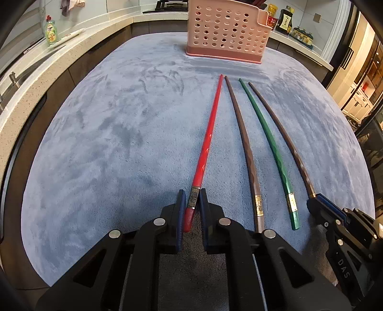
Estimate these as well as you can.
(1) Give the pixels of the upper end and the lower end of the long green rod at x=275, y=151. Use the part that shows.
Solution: x=239, y=78 and x=296, y=229
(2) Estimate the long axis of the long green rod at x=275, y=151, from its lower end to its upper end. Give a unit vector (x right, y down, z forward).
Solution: [-0.09, -0.87, 0.49]
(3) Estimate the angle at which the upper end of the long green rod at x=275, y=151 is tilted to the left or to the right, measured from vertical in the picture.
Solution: 21 deg left.
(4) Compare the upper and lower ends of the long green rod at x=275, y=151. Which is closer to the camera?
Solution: Lower.
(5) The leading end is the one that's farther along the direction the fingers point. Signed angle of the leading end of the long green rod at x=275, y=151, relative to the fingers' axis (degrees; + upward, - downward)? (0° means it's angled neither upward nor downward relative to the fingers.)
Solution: 45
